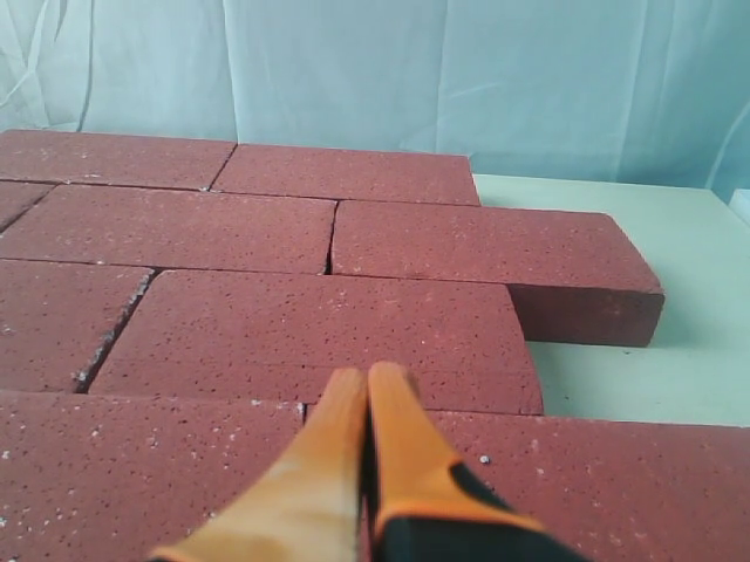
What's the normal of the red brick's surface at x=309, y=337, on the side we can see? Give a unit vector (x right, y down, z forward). (0.06, -0.82, -0.57)
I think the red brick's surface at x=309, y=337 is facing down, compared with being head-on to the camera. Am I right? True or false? False.
